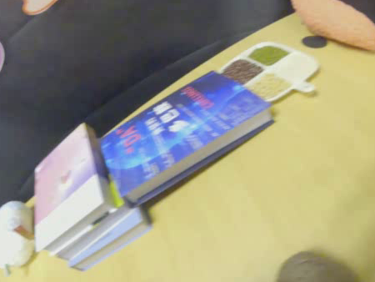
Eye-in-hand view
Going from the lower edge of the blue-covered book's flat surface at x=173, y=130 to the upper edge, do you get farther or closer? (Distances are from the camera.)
farther

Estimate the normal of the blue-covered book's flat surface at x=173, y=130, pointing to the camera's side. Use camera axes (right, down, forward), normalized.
(-0.38, -0.66, -0.65)

